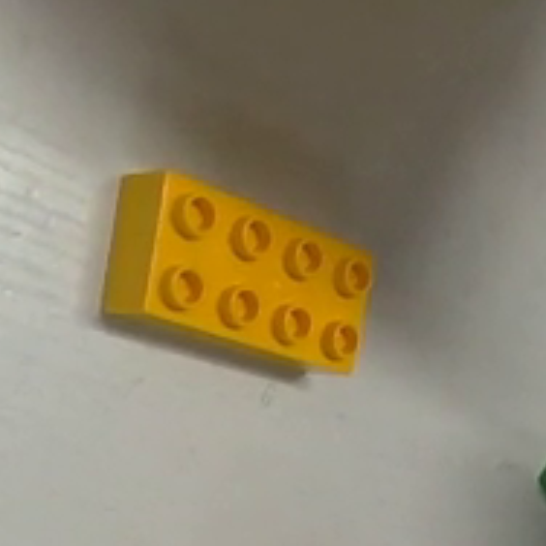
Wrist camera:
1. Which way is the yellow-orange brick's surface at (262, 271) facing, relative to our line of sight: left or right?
right
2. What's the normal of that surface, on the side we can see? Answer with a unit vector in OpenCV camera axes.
x=0.60, y=-0.01, z=-0.80
